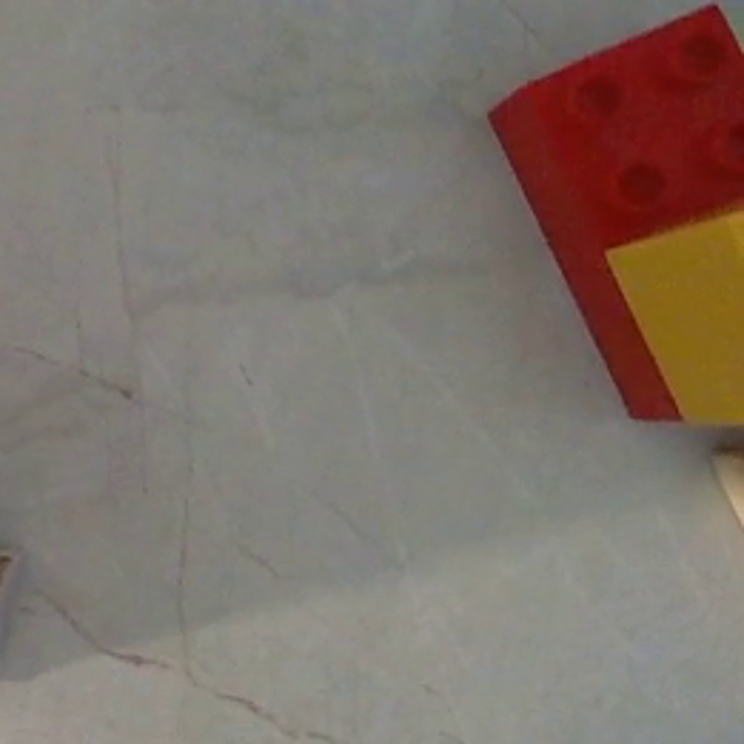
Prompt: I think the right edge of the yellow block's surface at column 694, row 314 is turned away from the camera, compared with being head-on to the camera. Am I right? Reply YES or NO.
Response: NO

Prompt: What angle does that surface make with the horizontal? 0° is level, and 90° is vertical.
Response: 90 degrees

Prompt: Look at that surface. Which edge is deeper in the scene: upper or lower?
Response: the lower edge

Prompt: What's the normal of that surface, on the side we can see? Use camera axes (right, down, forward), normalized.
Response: [-0.90, 0.40, -0.20]

